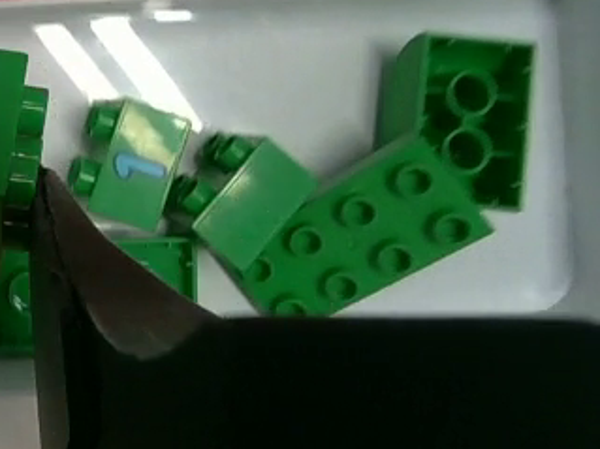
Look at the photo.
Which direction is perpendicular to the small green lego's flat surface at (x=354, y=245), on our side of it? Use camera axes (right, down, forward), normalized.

x=0.04, y=0.34, z=-0.94

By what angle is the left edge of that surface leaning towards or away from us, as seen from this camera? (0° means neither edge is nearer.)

towards by 6 degrees

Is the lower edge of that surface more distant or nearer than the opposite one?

more distant

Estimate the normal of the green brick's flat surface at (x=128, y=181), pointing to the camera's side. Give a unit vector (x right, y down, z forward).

x=0.35, y=0.13, z=-0.93

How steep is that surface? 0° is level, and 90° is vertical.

2 degrees

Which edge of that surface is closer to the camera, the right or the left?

left

